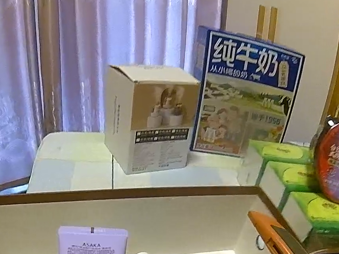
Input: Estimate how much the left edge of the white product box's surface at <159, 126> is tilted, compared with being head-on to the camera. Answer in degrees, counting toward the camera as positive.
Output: 28
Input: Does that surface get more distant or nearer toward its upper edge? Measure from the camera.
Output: nearer
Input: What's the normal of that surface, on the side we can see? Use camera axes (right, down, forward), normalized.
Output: [0.45, 0.42, -0.79]
